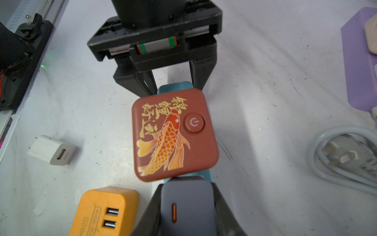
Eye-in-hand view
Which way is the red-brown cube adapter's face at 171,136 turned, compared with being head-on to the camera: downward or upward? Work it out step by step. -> Normal (right, down, forward): (-0.01, -0.34, -0.94)
Result: upward
